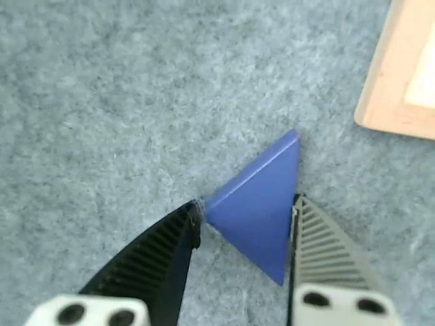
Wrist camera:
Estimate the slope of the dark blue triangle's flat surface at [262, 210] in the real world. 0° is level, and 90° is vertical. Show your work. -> Normal (right, down, forward): [-0.04, 0.41, -0.91]
Up: [-0.06, 0.39, -0.92]
Result: 1 degree
